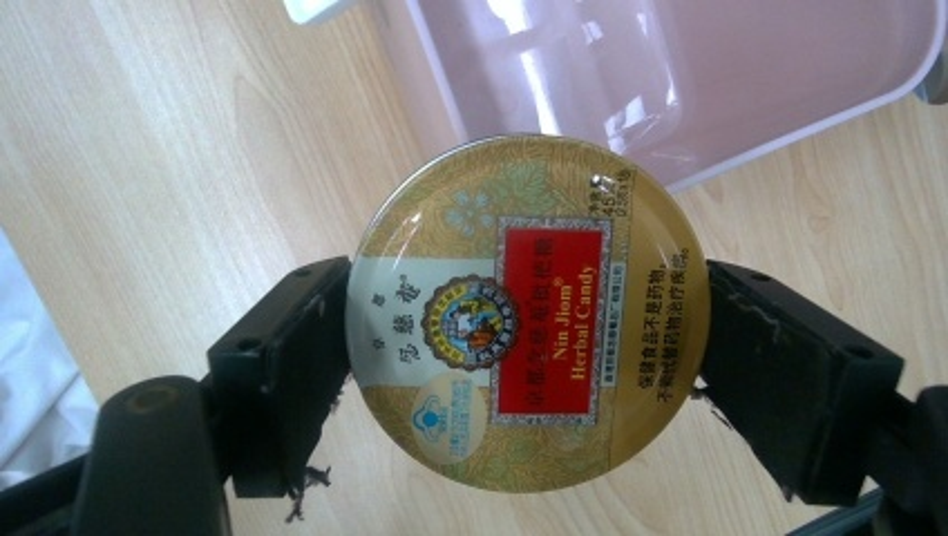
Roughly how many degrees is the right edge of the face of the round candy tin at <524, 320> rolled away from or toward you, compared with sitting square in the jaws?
Away from me by 2°.
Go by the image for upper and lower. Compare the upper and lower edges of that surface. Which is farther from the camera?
The lower edge.
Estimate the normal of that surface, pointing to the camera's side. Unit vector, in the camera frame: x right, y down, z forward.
x=0.05, y=0.19, z=-0.98
